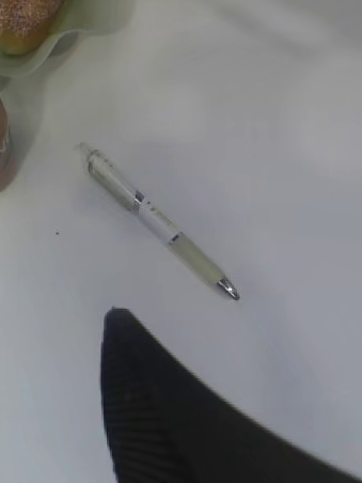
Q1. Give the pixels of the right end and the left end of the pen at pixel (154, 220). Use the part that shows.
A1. (238, 299) and (77, 147)

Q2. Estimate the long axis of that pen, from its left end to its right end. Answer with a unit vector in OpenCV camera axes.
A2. x=0.71, y=0.70, z=-0.10

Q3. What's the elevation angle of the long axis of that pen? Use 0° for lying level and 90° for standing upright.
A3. 3°.

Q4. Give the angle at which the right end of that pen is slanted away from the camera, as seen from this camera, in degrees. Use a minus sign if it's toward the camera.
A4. -9

